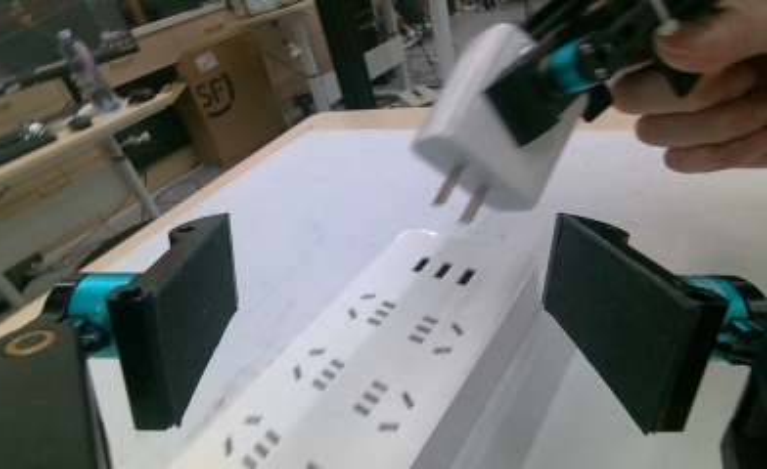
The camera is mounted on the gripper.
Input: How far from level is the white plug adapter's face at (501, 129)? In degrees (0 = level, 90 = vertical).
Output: 67 deg
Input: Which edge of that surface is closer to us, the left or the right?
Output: left
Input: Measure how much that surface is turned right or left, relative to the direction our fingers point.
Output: 24 deg right
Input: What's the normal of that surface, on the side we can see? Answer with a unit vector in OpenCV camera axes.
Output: [0.46, -0.01, -0.89]
